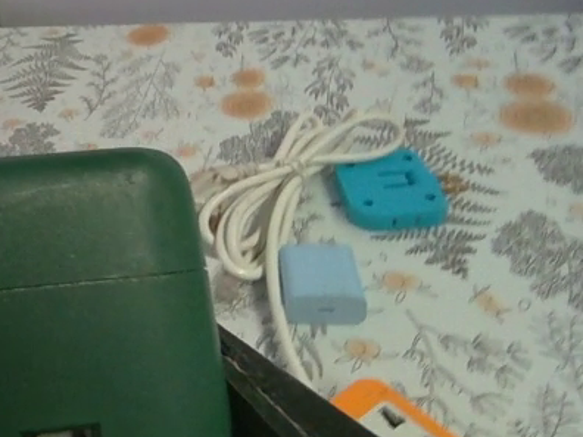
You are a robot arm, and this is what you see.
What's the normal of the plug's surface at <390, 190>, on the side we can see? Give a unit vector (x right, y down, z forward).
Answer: x=0.02, y=-0.70, z=-0.71
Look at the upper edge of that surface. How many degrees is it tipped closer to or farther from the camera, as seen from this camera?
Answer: farther from the camera by 47°
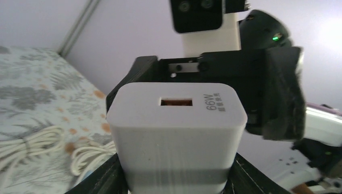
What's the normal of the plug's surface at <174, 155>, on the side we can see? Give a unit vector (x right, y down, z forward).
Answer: x=-0.04, y=0.55, z=-0.83
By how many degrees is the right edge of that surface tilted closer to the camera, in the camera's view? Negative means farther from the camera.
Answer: 2
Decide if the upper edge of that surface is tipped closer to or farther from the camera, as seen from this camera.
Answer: closer to the camera
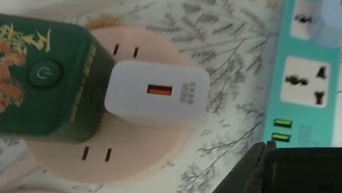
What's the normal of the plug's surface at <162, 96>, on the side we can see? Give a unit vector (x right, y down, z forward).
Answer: x=-0.12, y=-0.17, z=-0.98
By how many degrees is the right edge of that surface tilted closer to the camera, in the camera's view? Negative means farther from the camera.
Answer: 8
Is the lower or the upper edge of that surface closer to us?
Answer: the lower edge
